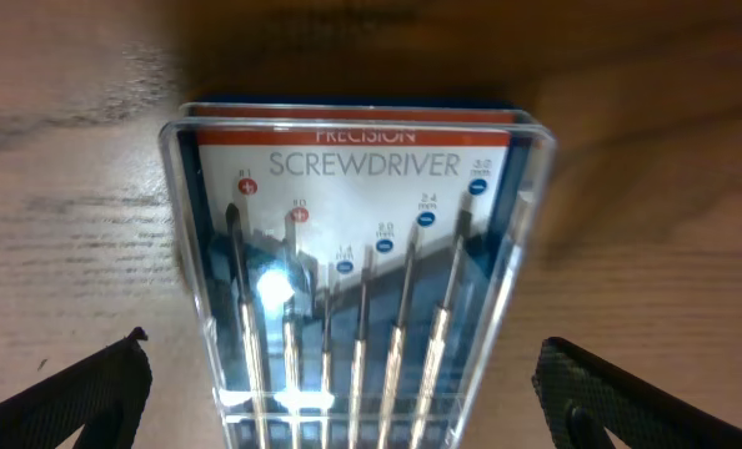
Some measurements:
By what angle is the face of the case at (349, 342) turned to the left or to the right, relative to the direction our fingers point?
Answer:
Right by 2 deg
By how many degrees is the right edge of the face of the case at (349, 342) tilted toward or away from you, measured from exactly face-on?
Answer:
Away by 4 deg
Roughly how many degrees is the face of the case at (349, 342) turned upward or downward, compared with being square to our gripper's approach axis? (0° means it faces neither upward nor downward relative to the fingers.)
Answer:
Down by 4 deg
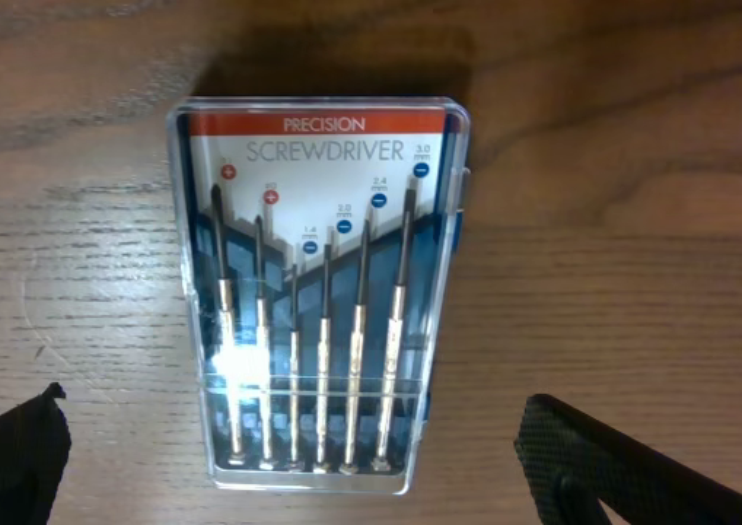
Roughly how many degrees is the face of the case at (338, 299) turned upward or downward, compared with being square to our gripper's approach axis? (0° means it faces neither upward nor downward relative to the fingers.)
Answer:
Up by 1 deg
